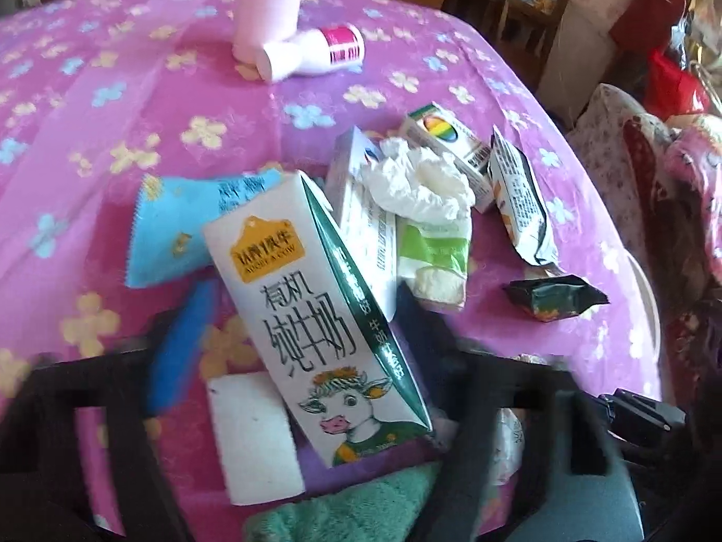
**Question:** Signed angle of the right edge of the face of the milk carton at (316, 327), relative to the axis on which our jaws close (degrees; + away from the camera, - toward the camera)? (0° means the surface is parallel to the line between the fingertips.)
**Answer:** -13

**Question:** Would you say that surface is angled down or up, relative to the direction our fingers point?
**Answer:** up

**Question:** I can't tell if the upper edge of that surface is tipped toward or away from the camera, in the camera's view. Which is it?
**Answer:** toward the camera

